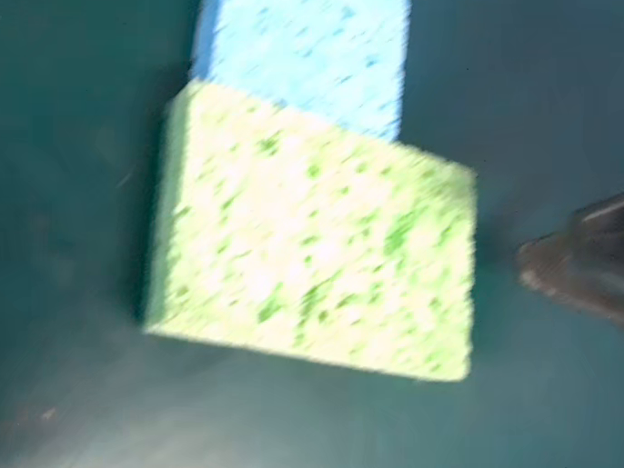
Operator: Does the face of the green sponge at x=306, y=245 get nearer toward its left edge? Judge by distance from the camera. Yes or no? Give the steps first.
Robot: Normal (right, down, forward): x=0.63, y=-0.10, z=-0.77
Result: yes
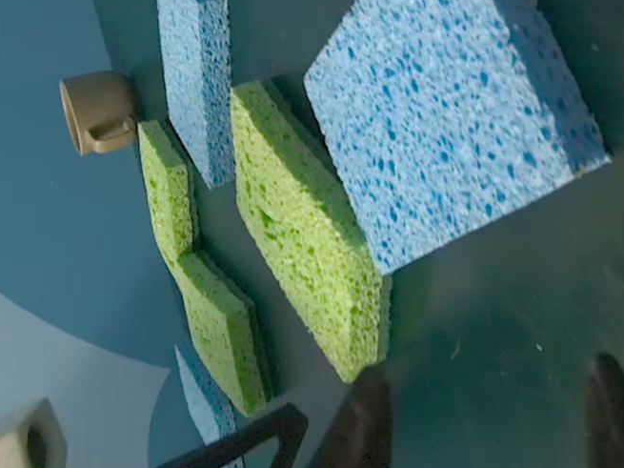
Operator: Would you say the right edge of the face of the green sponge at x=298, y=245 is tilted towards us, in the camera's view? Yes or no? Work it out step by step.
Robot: Normal (right, down, forward): x=-0.88, y=0.34, z=-0.34
Result: yes
